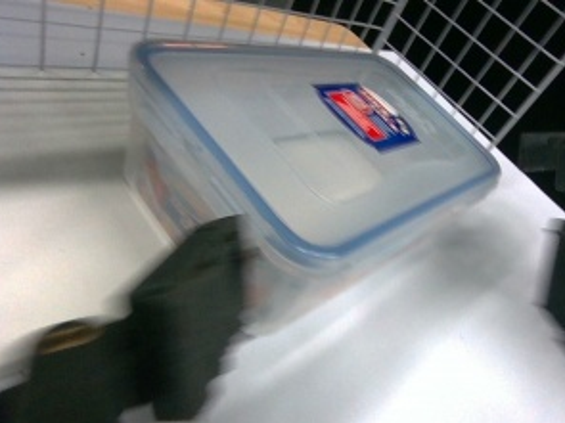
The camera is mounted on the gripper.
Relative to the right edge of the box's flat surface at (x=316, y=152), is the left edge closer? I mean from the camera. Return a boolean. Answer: true
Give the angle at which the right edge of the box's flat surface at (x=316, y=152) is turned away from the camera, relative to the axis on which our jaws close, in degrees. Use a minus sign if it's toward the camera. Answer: 28
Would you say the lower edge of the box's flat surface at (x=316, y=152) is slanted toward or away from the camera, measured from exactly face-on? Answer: toward the camera
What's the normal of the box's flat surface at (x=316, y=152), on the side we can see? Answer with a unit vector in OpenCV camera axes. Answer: x=0.34, y=-0.65, z=-0.67
